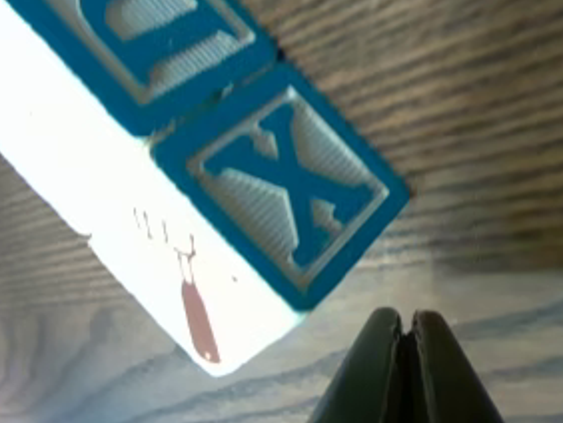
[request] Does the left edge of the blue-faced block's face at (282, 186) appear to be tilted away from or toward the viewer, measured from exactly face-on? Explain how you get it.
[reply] Normal (right, down, forward): [0.45, -0.41, -0.80]
Result: toward the viewer
